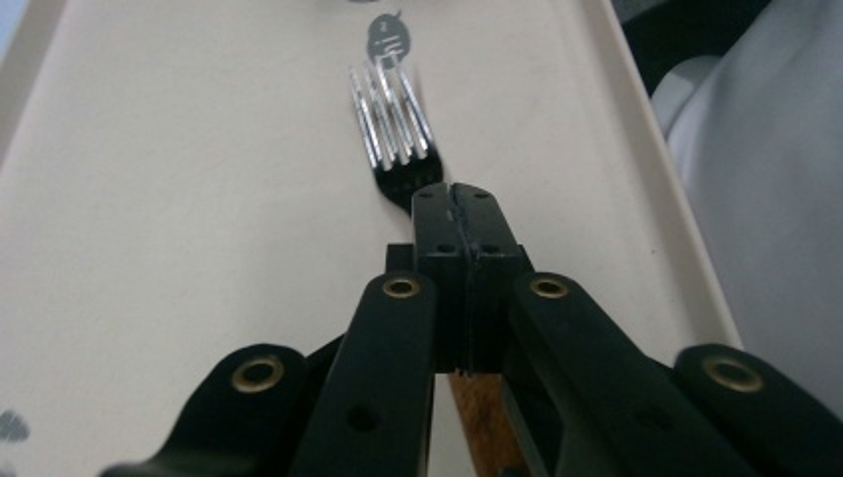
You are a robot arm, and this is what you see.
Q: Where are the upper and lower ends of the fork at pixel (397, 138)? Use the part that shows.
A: (376, 59) and (416, 211)
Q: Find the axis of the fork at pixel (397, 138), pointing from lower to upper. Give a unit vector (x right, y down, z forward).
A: (-0.23, -0.88, 0.42)
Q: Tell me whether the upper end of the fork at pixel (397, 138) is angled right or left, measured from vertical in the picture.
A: left
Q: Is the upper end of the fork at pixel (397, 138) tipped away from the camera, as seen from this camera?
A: yes
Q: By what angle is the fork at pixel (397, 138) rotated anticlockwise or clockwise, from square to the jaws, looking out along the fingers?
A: 18° anticlockwise
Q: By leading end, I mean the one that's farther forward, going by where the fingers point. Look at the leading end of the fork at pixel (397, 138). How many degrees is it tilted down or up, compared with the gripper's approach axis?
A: 47° up
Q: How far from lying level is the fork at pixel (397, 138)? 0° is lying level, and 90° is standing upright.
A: 0°
